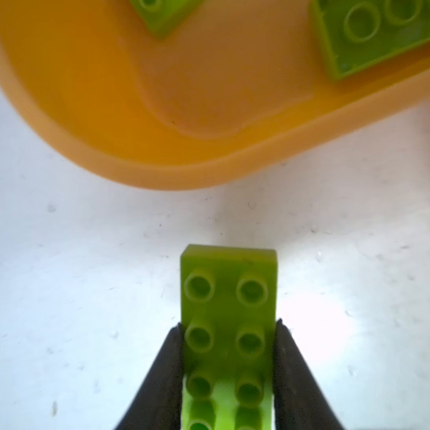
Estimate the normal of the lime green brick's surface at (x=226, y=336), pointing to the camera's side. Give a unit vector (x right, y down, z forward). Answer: [-0.13, 0.11, -0.99]
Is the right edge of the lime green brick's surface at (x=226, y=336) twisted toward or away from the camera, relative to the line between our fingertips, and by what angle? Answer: 5 deg toward the camera.
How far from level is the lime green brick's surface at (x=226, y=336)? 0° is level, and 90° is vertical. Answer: 5 deg.
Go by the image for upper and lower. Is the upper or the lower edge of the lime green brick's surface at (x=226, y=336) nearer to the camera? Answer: The upper edge.
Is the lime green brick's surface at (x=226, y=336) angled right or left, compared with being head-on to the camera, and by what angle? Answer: 5 deg left.
